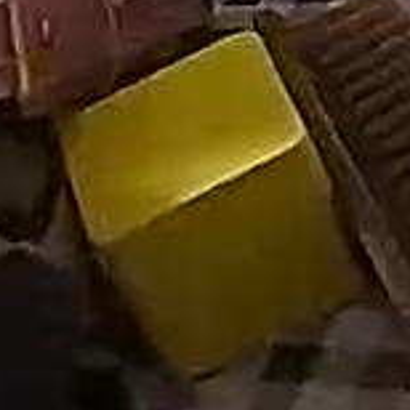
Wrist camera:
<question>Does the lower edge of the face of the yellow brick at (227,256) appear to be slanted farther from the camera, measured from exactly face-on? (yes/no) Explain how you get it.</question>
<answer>Normal (right, down, forward): (0.13, 0.56, -0.82)
Result: yes</answer>
